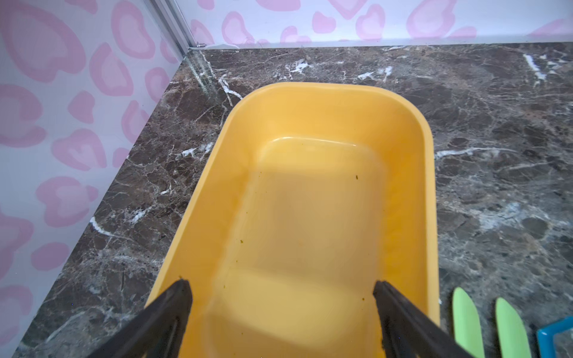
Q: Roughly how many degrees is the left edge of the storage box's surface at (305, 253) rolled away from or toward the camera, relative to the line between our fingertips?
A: 9 deg away from the camera
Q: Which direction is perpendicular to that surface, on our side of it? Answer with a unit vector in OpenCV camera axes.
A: [-0.14, -0.43, -0.89]
